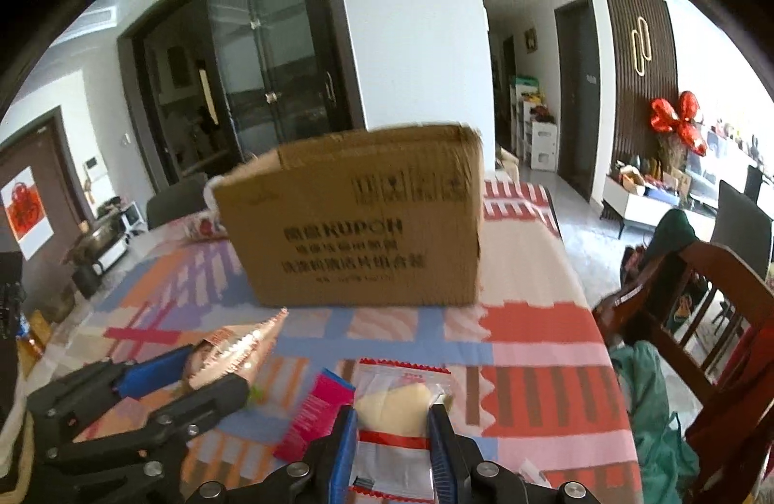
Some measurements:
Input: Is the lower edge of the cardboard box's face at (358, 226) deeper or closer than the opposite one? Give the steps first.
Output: Normal (right, down, forward): (-0.15, 0.54, -0.82)
Result: Deeper
